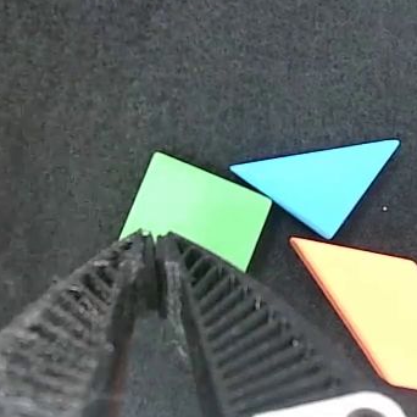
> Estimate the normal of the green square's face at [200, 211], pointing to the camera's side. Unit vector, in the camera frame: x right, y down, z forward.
x=0.05, y=-0.01, z=-1.00
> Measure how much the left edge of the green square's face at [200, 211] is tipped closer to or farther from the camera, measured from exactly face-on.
2° closer
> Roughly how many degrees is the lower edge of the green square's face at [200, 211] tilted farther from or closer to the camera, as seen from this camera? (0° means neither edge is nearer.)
0°
